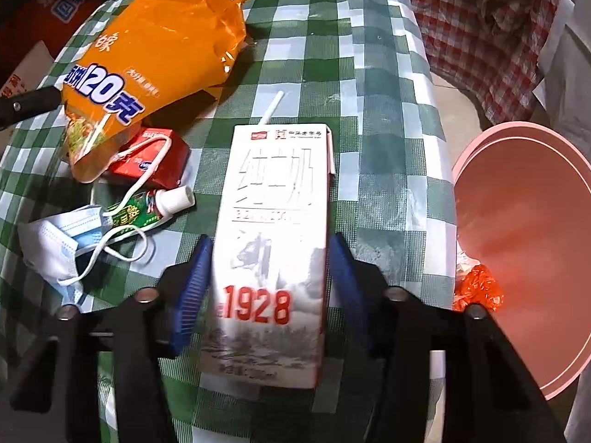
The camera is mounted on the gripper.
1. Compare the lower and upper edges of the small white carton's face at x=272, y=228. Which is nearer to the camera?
lower
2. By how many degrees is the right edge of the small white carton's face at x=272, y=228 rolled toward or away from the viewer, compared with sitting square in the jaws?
10 deg toward
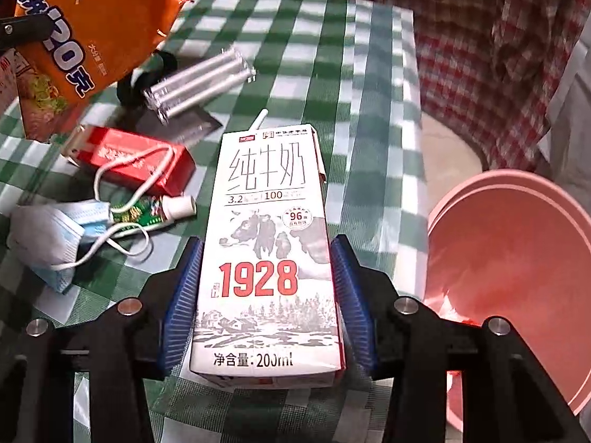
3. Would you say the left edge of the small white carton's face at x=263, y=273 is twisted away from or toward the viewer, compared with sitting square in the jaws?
away
